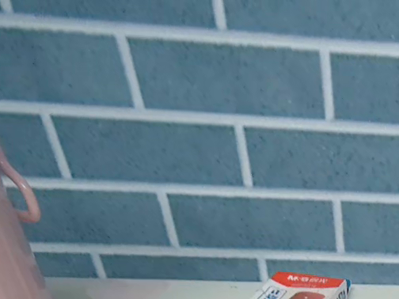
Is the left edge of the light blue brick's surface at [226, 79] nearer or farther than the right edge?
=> Farther
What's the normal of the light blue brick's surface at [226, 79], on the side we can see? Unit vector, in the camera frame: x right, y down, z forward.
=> x=-0.27, y=0.17, z=-0.95
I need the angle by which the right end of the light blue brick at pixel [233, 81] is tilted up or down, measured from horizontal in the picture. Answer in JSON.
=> {"direction": "down", "degrees": 2}
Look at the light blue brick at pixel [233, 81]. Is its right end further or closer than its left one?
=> Closer
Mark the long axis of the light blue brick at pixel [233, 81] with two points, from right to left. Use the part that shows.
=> [321, 84] and [137, 77]
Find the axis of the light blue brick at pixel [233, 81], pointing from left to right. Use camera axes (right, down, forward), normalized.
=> x=0.95, y=-0.09, z=-0.29
